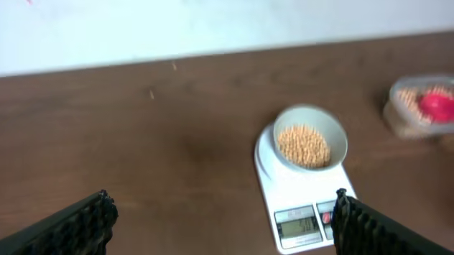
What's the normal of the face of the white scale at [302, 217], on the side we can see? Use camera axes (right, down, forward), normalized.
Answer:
[0.07, -0.42, -0.90]
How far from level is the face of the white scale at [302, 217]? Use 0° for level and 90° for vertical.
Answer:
7°
